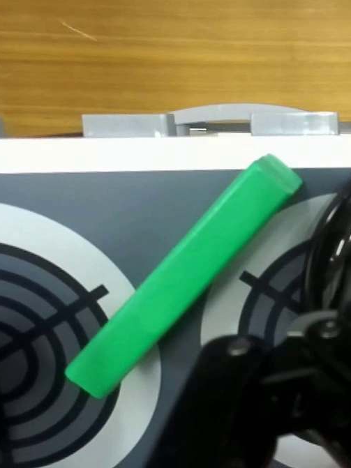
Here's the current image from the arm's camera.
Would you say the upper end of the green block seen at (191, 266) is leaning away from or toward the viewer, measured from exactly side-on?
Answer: Toward.
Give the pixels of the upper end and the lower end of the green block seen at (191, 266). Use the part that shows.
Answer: (284, 163) and (80, 389)
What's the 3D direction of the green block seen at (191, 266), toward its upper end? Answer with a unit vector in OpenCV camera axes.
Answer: (0.59, -0.73, -0.35)
